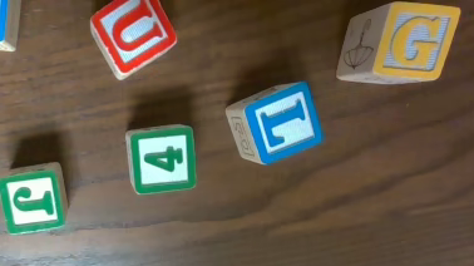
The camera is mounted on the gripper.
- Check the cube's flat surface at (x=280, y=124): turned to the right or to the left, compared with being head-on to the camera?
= Right
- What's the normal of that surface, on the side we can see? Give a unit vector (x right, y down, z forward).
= x=0.31, y=0.04, z=-0.95
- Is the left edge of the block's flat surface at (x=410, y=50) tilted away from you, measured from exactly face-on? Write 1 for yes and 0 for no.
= 0
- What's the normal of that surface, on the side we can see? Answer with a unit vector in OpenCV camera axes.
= x=0.32, y=0.05, z=-0.95
